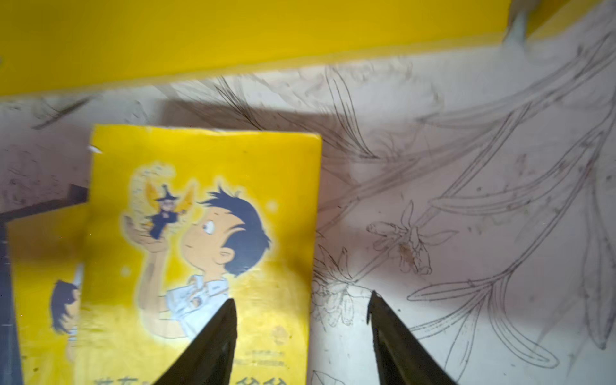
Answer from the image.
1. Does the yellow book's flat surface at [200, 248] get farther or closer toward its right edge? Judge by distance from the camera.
closer
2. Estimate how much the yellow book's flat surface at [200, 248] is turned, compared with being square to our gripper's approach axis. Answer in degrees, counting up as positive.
28
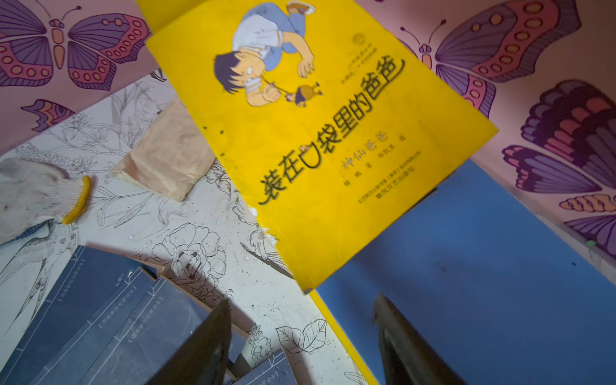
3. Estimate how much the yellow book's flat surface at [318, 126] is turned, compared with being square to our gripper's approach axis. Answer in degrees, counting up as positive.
43
